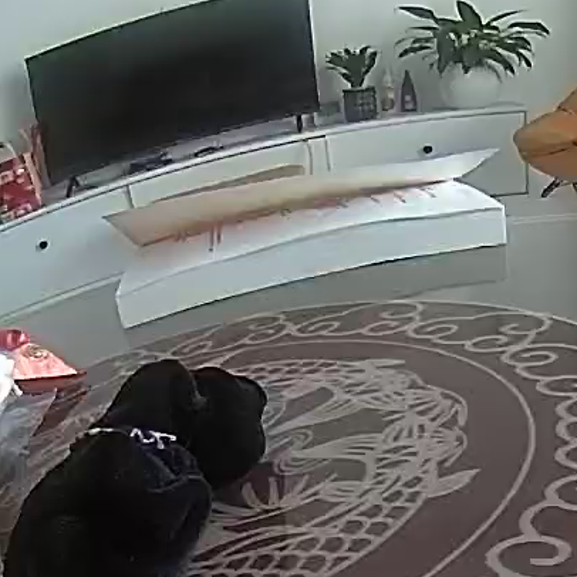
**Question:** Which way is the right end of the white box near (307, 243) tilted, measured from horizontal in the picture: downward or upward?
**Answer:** Up.

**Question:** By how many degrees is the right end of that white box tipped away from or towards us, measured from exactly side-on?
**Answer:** 3 degrees away.

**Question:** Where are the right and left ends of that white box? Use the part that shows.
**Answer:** (504, 211) and (114, 297)

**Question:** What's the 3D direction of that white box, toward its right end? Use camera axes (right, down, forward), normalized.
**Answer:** [0.98, -0.21, 0.02]

